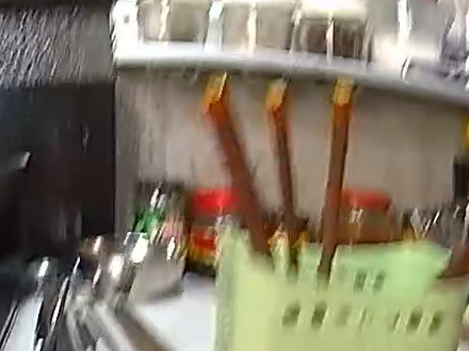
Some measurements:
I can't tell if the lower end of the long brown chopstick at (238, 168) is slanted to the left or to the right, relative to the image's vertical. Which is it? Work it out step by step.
Ends: lower (265, 261); upper (207, 78)
Result: to the right
